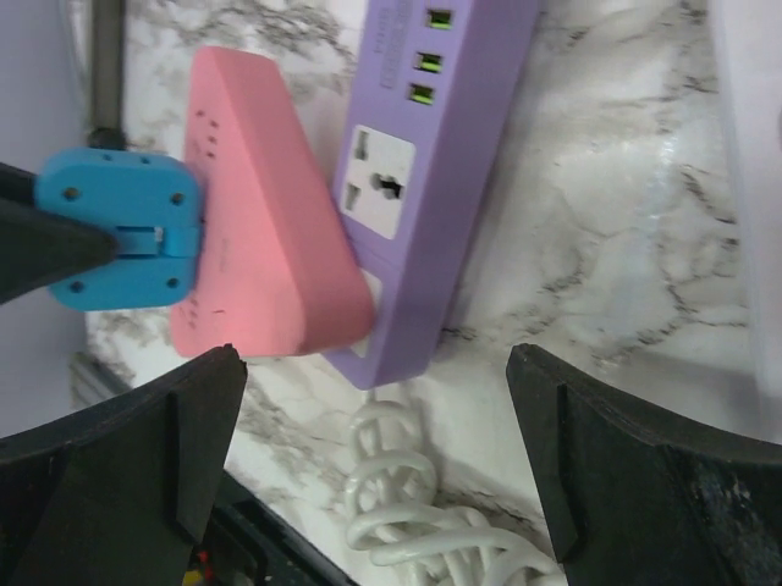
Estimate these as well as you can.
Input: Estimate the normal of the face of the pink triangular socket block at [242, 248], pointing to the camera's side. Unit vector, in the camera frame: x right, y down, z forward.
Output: [-0.72, 0.09, -0.69]
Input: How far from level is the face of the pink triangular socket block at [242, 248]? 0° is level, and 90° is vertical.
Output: 6°
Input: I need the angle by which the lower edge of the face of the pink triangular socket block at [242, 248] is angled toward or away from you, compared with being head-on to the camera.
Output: 5° away
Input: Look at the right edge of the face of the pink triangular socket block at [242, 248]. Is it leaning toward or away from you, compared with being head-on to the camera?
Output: toward
